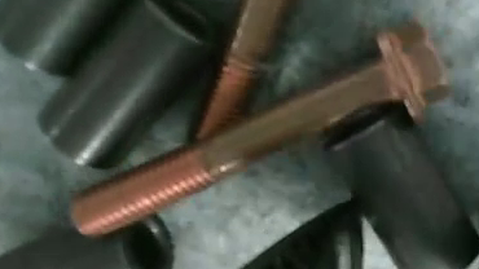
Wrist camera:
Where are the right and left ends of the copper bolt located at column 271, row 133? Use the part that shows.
column 440, row 57 and column 73, row 222
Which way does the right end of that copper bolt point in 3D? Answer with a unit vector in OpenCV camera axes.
x=0.87, y=-0.40, z=-0.29
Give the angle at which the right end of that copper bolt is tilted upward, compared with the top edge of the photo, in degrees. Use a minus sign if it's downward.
24
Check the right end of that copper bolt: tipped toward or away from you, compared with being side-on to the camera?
toward
